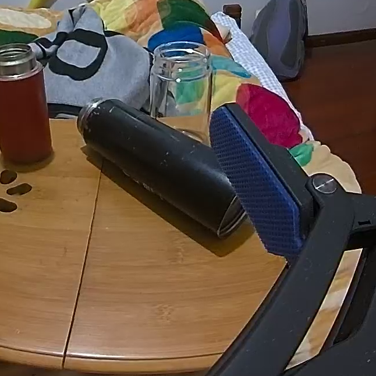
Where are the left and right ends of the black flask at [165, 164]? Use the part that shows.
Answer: [85, 106] and [245, 218]
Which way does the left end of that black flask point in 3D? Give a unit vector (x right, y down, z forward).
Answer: (-0.72, -0.53, 0.46)
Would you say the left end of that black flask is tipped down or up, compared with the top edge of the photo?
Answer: Up.
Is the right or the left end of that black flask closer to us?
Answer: Right.
